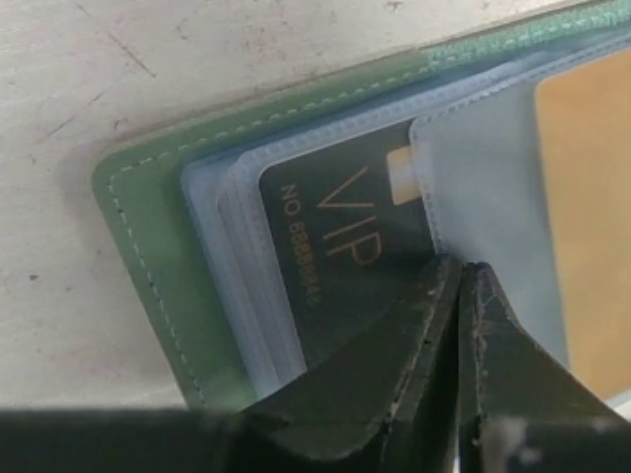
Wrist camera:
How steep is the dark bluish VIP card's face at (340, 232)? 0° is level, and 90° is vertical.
4 deg
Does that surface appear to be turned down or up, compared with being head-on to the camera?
down
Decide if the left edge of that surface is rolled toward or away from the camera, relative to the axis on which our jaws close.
toward the camera
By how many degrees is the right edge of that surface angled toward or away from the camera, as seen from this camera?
away from the camera by 19 deg
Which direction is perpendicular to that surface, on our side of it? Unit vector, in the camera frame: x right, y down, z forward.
[0.27, 0.44, -0.86]
